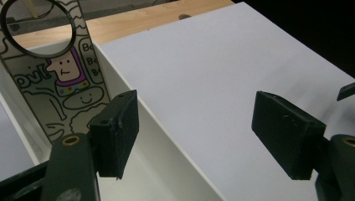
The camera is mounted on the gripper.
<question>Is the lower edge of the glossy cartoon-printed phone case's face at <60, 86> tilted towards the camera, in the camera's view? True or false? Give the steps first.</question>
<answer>Normal (right, down, forward): x=0.60, y=0.34, z=-0.73
Result: false</answer>
